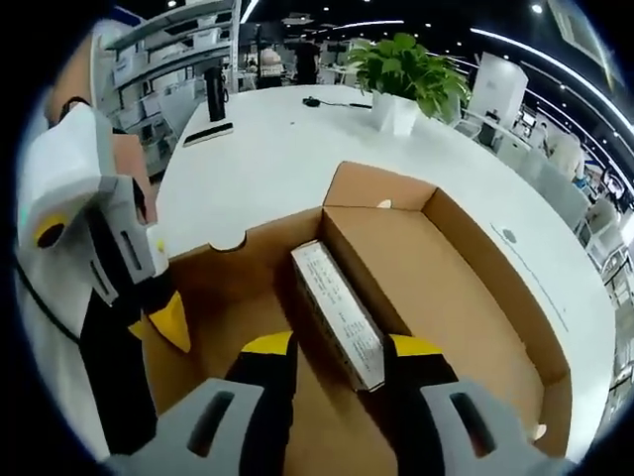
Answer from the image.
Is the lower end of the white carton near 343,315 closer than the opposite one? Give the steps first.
Ends: lower 382,386; upper 306,243
Axis, upper to lower (right, down, forward): (0.39, 0.71, -0.58)
Result: yes
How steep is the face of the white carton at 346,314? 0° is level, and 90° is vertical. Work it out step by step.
Normal (right, down, forward): (-0.03, -0.64, -0.77)
Up: (0.03, -0.67, -0.74)
Result: 4°
